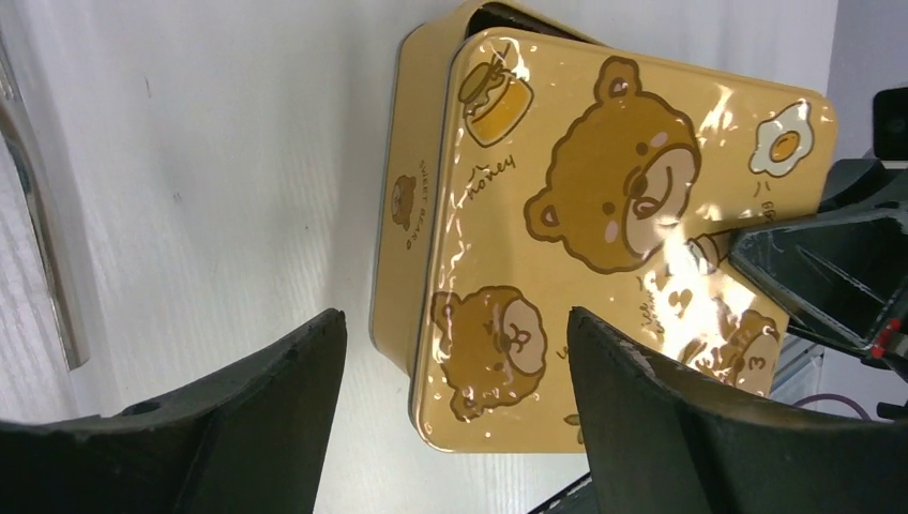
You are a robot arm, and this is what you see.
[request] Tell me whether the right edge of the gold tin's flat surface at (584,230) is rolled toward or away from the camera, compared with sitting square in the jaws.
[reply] Away.
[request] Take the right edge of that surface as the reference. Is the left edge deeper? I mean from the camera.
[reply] Nope.
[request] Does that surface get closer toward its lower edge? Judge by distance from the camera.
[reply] Nope.
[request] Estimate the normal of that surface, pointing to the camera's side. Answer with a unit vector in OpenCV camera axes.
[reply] [0.19, 0.18, -0.96]
